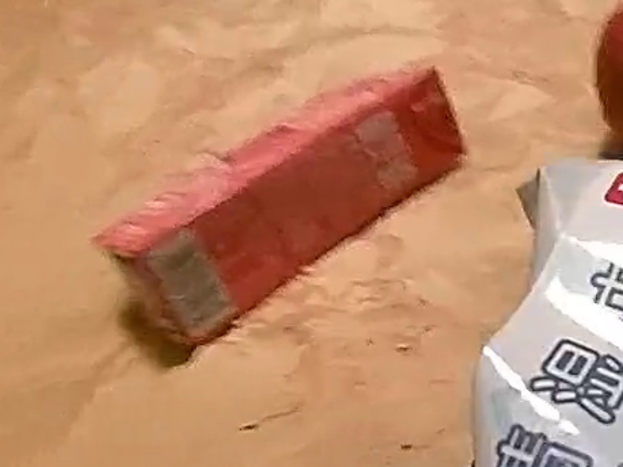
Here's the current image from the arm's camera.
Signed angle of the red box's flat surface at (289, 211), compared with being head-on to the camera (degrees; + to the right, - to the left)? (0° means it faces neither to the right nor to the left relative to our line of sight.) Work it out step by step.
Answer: Normal (right, down, forward): [0.42, 0.08, -0.91]
Result: 23
